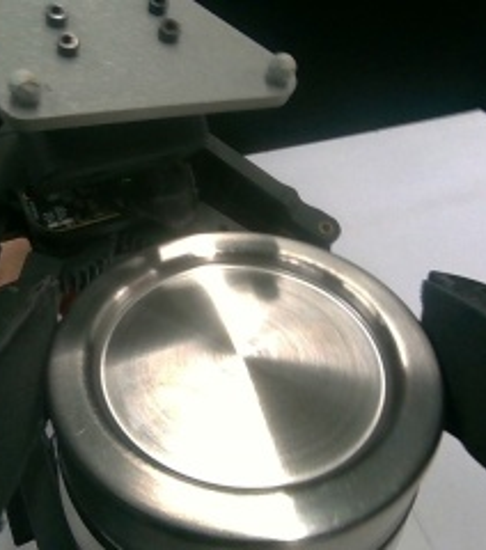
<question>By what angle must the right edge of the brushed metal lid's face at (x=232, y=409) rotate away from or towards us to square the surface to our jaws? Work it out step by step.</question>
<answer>Normal (right, down, forward): x=0.09, y=-0.70, z=-0.71
Line between the fingertips: x=0.99, y=0.01, z=0.10
Result: turn it towards us by 1°</answer>
